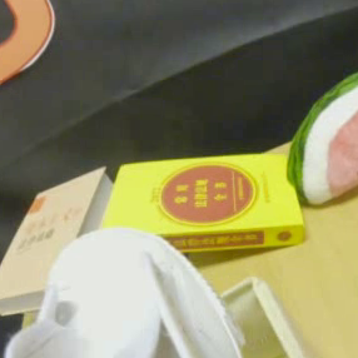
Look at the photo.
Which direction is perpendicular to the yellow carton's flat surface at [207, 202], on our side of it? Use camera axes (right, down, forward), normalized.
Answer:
[-0.14, -0.73, -0.66]
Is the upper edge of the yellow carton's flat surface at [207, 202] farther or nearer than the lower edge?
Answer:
farther
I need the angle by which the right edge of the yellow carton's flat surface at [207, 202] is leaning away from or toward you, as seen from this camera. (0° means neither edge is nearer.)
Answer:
toward by 8 deg
